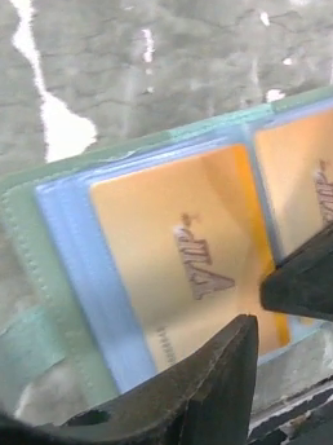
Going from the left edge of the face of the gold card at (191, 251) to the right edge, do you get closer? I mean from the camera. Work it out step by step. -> Normal (right, down, forward): [0.35, 0.13, -0.93]
Result: no
